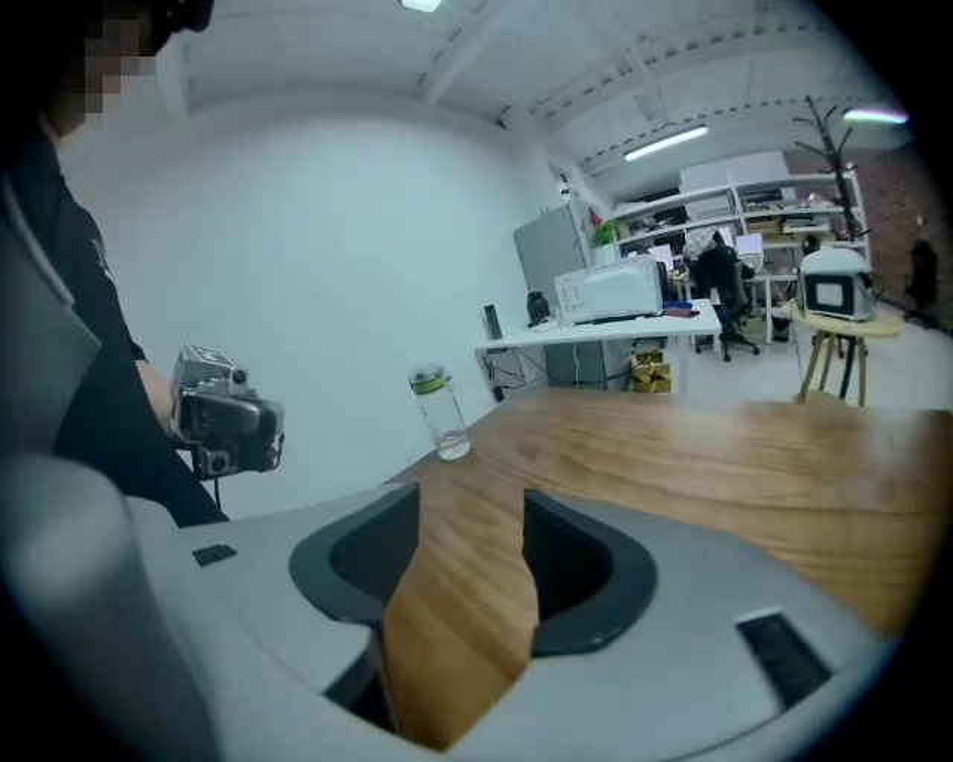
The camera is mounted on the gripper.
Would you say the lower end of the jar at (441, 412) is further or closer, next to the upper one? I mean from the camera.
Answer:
further
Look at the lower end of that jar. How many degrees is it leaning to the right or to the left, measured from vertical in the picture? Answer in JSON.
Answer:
{"direction": "right", "degrees": 22}
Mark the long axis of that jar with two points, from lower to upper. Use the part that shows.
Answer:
(460, 458) and (423, 365)
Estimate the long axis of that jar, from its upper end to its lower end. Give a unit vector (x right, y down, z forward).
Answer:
x=0.25, y=0.88, z=0.41
